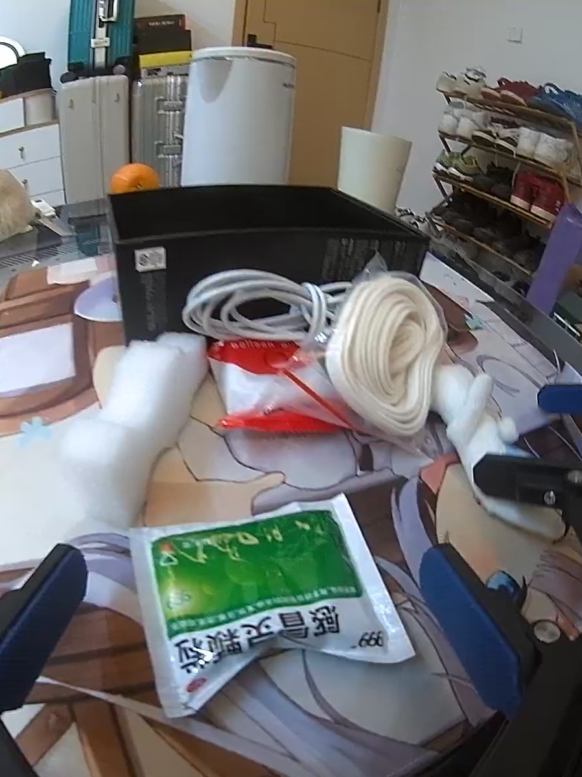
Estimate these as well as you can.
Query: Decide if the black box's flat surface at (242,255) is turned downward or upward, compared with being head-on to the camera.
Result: Downward.
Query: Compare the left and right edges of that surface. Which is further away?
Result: The right edge.
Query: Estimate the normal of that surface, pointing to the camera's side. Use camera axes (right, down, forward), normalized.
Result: (0.42, 0.61, -0.68)
